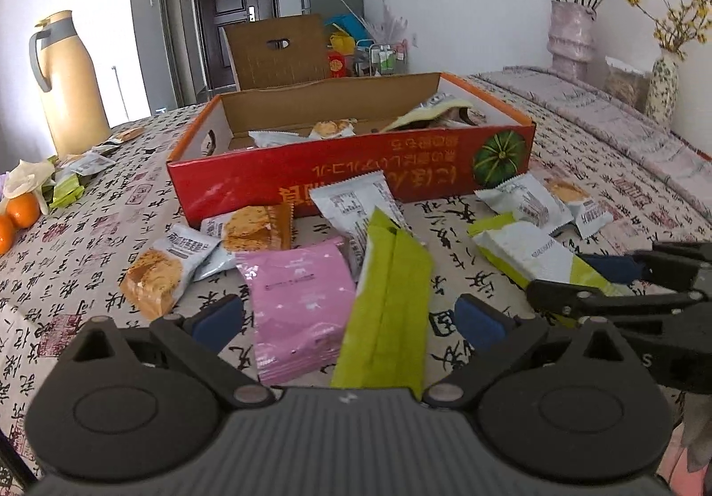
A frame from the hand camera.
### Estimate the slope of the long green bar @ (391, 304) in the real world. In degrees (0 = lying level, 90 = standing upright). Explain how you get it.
Ends: upper (401, 212); lower (379, 395)
Axis, lower to upper (right, down, forward): [0.16, -0.66, 0.74]
Up: [-0.04, -0.76, -0.65]
Result: 1 degree

